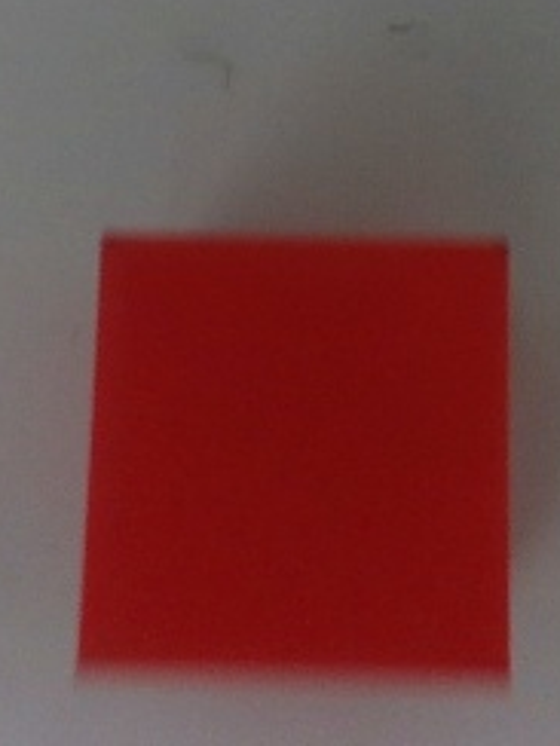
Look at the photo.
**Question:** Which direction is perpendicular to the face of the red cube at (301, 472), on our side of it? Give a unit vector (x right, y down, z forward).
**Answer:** [-0.02, -0.08, -1.00]

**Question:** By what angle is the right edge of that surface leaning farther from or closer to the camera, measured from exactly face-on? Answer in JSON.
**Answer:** {"direction": "none", "degrees": 0}

